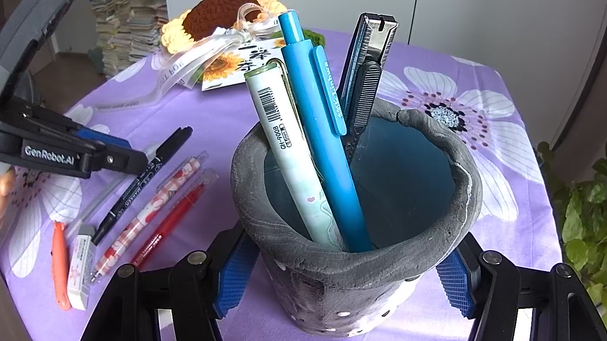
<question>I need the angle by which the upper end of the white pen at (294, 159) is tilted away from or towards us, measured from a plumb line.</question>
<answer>26° away from us.</answer>
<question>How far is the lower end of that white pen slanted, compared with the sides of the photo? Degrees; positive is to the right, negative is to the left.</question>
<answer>20</answer>
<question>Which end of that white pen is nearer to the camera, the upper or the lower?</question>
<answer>The upper end.</answer>
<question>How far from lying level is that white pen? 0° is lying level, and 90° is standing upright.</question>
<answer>60°.</answer>
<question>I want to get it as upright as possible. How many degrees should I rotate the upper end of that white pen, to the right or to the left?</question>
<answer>Turn it 18° to the right.</answer>
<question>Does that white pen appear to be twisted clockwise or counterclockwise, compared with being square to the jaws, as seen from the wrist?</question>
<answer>Counterclockwise.</answer>
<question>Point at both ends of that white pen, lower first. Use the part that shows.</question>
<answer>(332, 254) and (261, 62)</answer>
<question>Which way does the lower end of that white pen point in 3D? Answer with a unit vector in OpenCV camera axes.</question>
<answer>[0.32, 0.88, 0.35]</answer>
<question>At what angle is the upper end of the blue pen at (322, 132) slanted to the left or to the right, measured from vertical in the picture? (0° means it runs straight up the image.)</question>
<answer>16° to the left.</answer>
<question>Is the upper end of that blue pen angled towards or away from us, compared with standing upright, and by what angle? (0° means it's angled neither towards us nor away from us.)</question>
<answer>25° away from us.</answer>
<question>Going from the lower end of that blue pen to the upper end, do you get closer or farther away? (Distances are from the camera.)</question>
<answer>Closer.</answer>
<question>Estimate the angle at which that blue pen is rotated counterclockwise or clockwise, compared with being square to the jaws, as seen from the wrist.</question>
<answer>14° counterclockwise.</answer>
